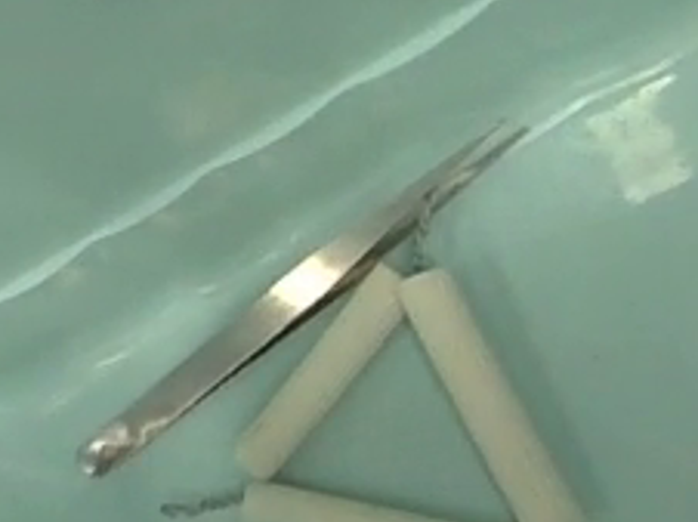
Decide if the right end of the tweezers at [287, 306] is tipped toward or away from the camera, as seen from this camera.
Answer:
Toward the camera
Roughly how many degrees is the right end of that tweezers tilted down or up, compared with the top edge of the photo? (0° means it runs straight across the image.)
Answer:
Up by 39°
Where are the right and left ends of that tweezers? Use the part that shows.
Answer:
[517, 123] and [83, 469]
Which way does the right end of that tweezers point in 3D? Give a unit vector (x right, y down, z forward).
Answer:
[0.72, -0.67, -0.19]
